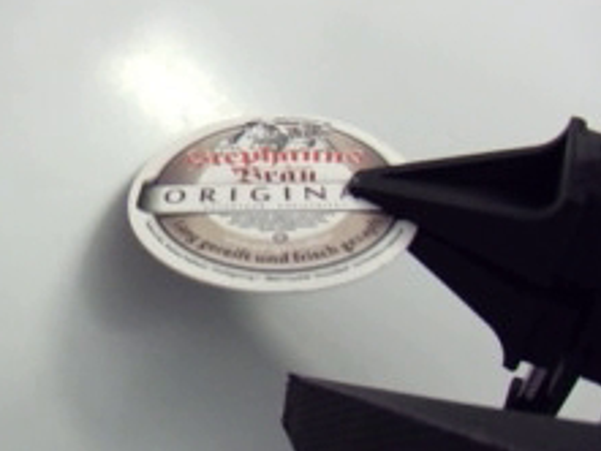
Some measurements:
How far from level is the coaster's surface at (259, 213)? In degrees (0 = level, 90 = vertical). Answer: 32°
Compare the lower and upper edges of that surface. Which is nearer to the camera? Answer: Lower
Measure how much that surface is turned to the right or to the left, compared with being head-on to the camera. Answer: Right by 2°
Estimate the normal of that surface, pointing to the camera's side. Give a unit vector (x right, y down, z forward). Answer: x=0.09, y=-0.50, z=-0.86
